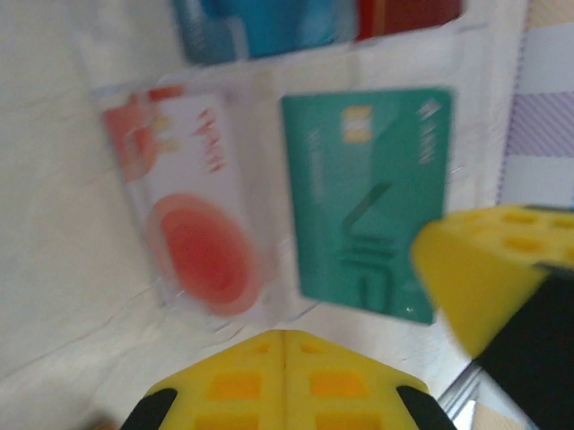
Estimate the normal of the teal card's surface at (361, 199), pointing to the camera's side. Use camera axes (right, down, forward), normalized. x=-0.38, y=0.36, z=-0.85
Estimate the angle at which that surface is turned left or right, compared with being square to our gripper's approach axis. 23 deg left.
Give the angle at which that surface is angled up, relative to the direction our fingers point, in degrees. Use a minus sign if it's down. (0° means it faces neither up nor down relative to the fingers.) 3
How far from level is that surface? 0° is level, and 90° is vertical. 67 deg.
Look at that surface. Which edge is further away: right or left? The left edge.
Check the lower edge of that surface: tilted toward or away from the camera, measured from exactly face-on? Away from the camera.
